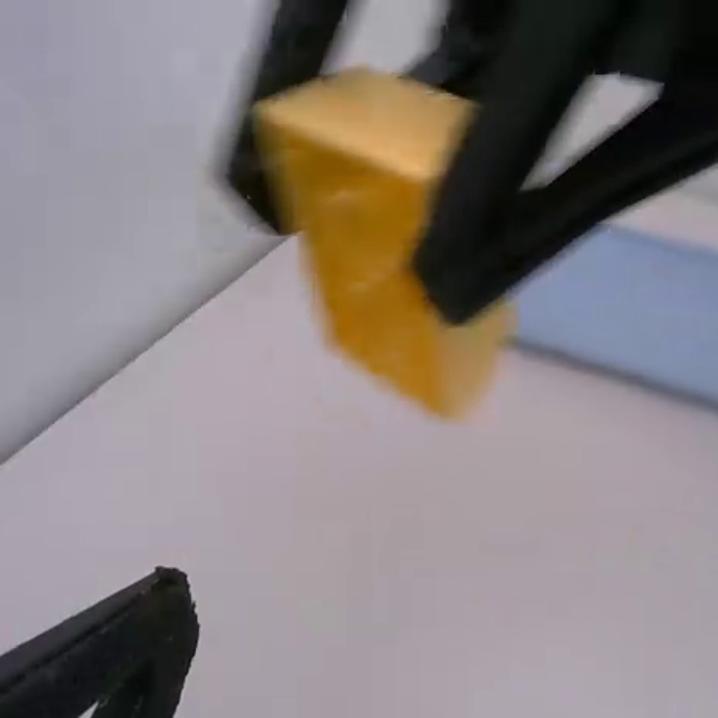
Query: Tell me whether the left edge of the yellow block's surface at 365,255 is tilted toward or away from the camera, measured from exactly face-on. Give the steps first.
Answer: Normal (right, down, forward): (-0.65, 0.56, -0.51)
Result: Away from the camera
